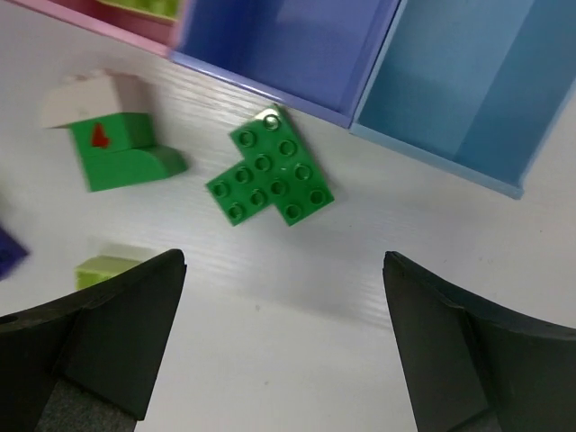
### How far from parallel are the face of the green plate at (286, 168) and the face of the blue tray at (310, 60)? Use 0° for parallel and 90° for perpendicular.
0 deg.

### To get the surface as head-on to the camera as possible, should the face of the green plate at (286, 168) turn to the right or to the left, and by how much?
Turn it 5 deg right.

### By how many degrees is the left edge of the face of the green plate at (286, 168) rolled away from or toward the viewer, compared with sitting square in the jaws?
3 deg away.

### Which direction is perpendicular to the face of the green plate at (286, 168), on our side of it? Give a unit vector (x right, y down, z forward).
x=-0.09, y=0.27, z=-0.96

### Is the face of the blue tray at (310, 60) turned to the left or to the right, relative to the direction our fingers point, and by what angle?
4 deg left.

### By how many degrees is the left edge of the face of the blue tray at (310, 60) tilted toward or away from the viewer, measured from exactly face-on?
1 deg away.

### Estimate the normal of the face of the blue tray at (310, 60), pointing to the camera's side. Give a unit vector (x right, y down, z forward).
x=-0.09, y=0.27, z=-0.96

